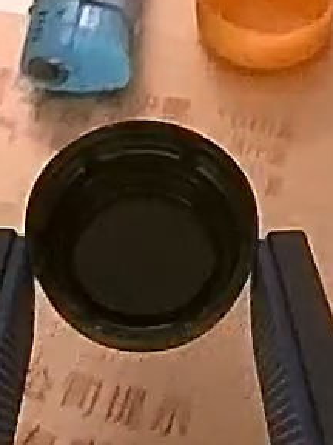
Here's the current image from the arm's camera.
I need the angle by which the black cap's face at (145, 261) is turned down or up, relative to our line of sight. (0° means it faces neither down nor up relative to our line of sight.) 4 deg up
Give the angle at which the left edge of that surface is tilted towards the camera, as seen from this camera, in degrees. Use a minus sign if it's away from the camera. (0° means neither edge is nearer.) -5
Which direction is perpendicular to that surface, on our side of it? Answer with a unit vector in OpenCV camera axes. [-0.07, -0.10, -0.99]
